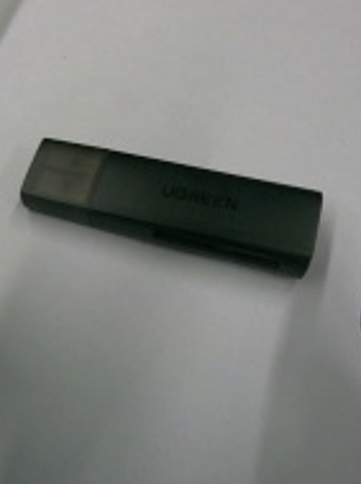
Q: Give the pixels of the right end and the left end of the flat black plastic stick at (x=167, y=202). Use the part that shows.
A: (x=317, y=236) and (x=25, y=169)
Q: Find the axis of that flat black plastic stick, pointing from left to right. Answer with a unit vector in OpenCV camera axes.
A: (0.97, 0.24, -0.08)
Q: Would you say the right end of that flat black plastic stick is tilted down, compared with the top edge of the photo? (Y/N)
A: Y
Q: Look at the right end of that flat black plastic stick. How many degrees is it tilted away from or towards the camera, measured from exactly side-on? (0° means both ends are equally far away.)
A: towards by 7°
